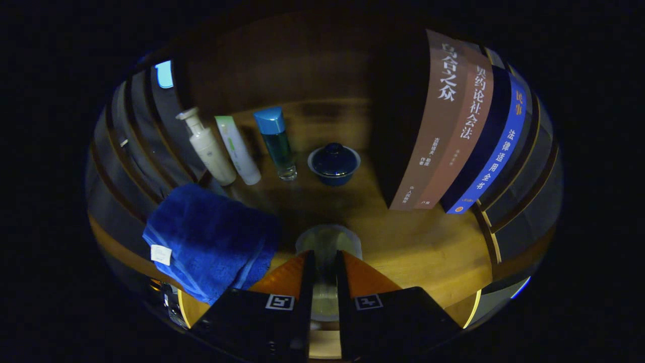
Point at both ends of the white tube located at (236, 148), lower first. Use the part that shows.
(255, 183) and (222, 113)

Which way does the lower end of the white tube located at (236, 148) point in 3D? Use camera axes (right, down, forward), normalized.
x=0.10, y=0.72, z=0.68

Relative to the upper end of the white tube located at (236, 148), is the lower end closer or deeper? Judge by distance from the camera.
deeper

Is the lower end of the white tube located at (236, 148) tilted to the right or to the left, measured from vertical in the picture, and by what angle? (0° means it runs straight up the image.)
25 degrees right

